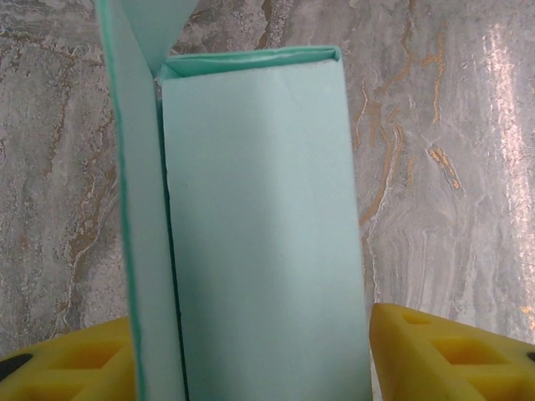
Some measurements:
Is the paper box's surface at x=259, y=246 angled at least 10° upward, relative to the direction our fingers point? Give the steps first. Normal (right, down, forward): (0.01, 0.00, -1.00)
Fingers: (0.02, -0.43, 0.90)
Result: yes
